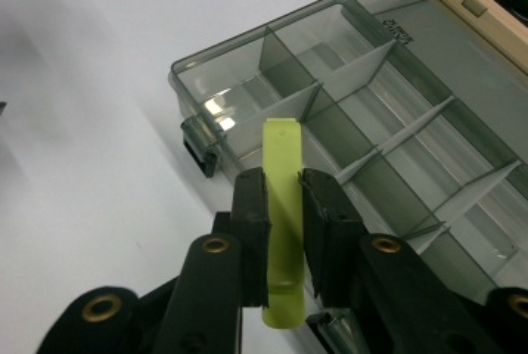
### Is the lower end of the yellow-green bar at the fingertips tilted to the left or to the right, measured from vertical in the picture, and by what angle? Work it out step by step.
Ends: lower (289,328); upper (283,118)
Result: 2 degrees right

